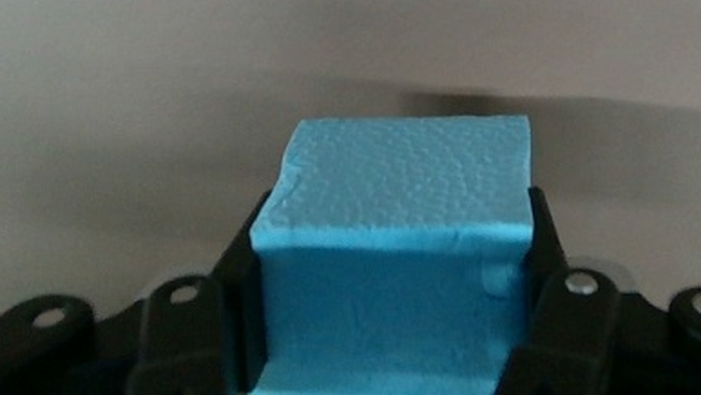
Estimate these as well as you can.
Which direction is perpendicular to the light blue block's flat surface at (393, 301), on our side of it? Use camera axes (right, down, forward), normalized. (-0.16, 0.44, -0.88)
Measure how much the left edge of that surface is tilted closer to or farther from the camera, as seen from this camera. 7 deg farther
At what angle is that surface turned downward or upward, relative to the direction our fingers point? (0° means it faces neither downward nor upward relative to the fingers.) 1 deg down
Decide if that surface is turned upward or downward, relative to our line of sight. down
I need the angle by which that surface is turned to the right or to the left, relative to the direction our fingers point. 2 deg left
